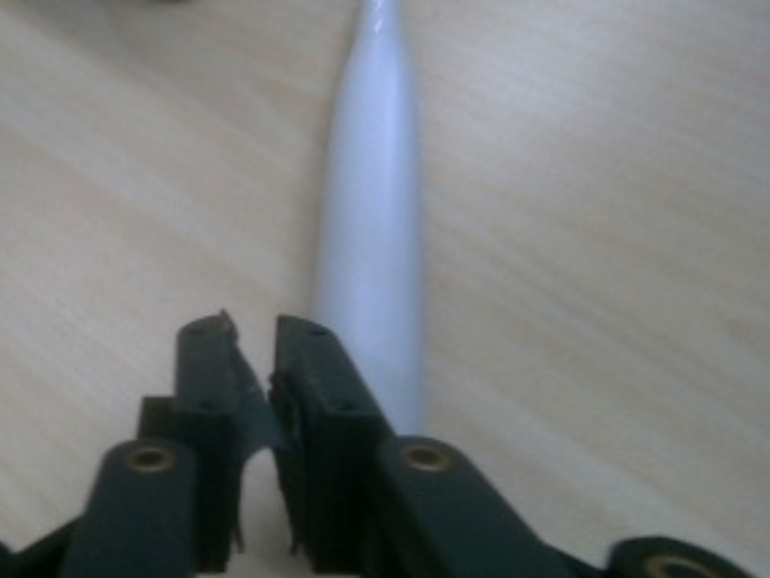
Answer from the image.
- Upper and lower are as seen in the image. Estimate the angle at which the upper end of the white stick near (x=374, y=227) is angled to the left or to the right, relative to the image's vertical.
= 0 deg
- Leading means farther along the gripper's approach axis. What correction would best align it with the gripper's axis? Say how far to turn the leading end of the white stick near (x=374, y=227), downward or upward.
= turn it 44 deg downward
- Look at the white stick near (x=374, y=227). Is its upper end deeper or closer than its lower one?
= deeper
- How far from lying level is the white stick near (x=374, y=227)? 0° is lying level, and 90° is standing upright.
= 1 deg
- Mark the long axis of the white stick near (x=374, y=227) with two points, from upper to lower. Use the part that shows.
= (x=372, y=0) and (x=375, y=433)
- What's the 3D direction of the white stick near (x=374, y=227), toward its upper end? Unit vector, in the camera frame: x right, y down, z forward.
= (-0.02, -0.85, 0.53)
